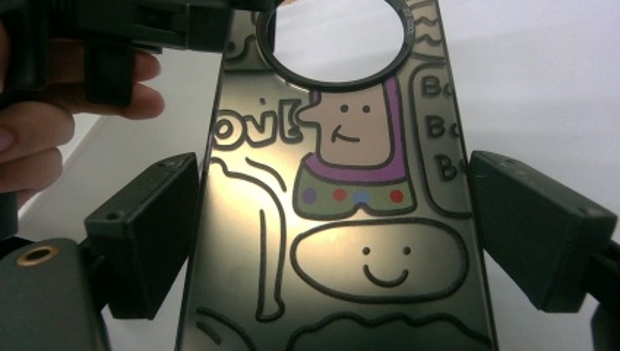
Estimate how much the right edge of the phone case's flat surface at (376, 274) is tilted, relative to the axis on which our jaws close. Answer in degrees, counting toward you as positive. 1
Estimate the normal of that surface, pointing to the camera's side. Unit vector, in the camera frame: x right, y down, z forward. [-0.01, -0.18, -0.98]
